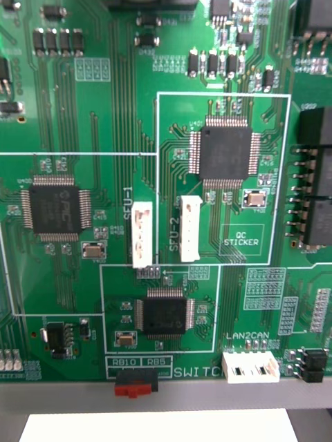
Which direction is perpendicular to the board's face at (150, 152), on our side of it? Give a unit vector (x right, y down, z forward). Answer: x=0.04, y=0.27, z=-0.96
